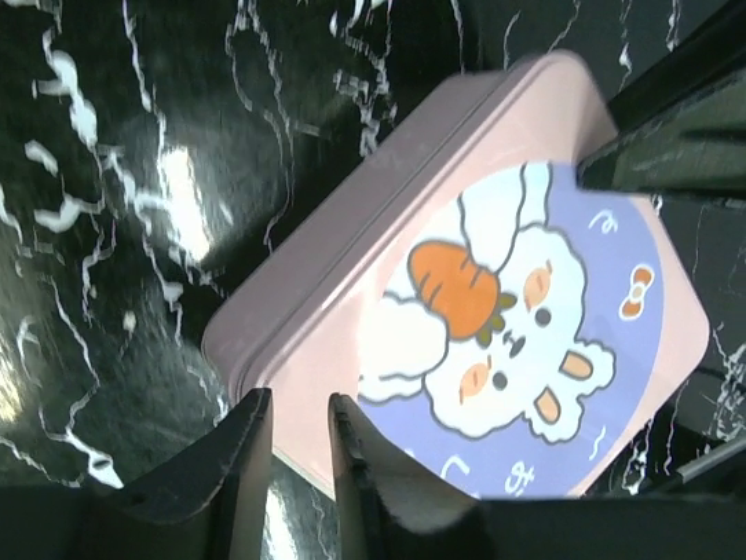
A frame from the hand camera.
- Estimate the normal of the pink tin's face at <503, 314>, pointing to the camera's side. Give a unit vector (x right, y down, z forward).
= [0.45, 0.19, -0.87]
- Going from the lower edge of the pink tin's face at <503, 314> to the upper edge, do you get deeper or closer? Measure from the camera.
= Closer.
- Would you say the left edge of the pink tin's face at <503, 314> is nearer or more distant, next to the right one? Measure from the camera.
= Nearer.
